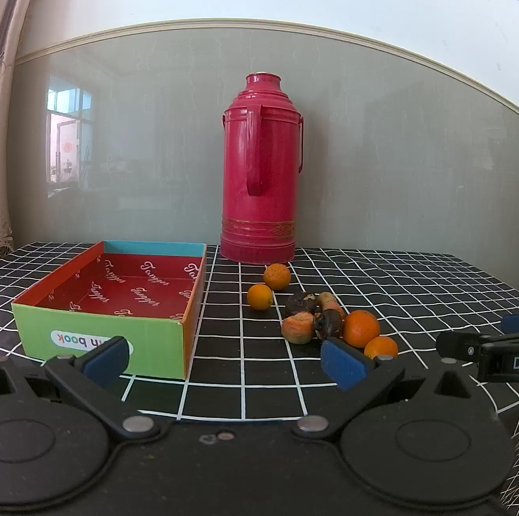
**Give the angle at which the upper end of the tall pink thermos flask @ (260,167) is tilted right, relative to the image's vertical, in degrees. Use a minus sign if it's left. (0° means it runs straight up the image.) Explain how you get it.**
Ends: upper (264,72); lower (254,263)
Result: 3

